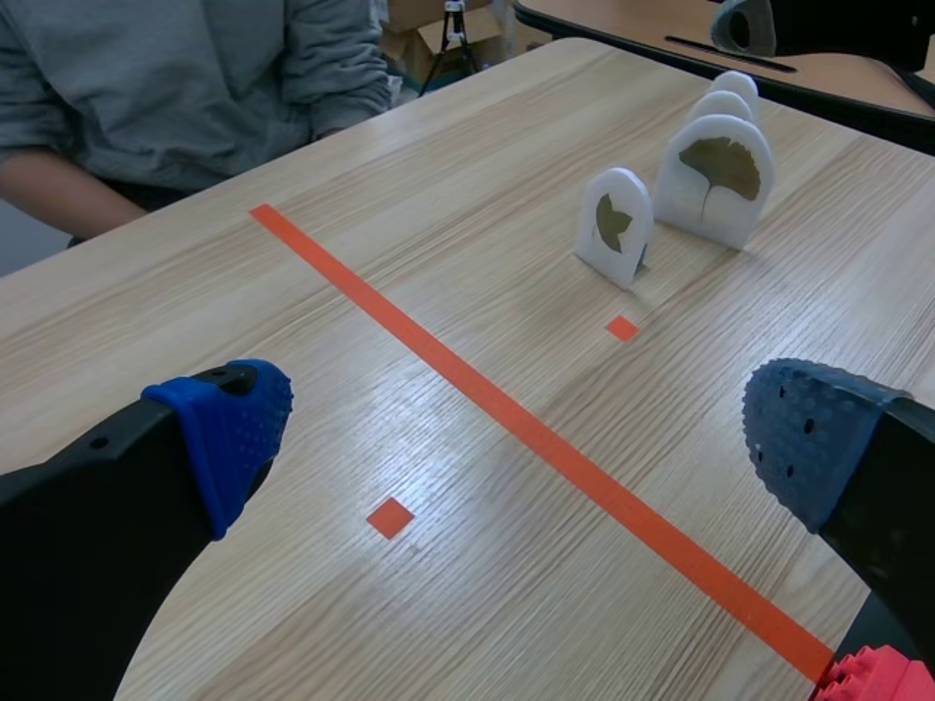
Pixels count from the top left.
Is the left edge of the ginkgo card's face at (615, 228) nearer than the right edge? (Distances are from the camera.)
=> No
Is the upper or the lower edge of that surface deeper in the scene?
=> The lower edge
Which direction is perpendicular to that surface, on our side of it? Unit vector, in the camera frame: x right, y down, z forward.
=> (-0.78, 0.45, -0.44)
